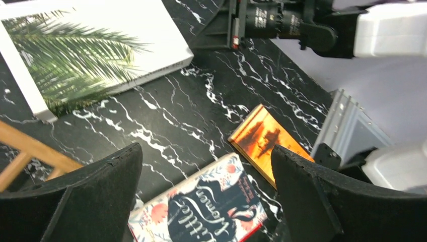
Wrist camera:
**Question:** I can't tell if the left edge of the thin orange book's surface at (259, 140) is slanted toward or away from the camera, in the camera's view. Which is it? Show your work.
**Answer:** Normal (right, down, forward): [0.37, -0.26, -0.89]
Result: toward the camera

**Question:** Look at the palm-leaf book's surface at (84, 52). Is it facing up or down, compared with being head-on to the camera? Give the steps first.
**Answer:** Normal (right, down, forward): [0.37, -0.28, -0.89]
Result: up

